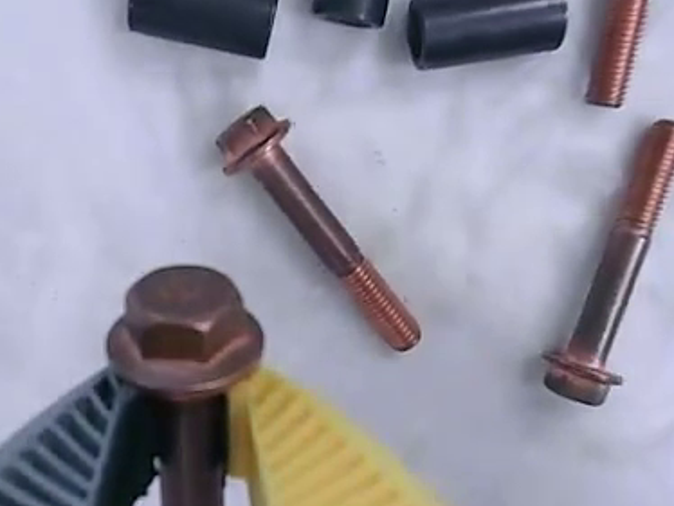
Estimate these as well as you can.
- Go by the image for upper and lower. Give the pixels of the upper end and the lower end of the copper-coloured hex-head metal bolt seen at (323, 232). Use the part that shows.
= (236, 120) and (412, 347)
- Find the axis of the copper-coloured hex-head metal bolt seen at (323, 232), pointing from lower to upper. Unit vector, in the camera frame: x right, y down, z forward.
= [-0.57, -0.75, -0.34]
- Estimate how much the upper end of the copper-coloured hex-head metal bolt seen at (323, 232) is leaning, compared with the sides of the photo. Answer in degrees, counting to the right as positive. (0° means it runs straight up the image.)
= -38
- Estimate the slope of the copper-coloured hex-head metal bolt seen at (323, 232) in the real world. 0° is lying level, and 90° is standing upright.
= 9°.
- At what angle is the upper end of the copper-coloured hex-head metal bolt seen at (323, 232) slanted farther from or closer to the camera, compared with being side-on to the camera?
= 19° closer to the camera.
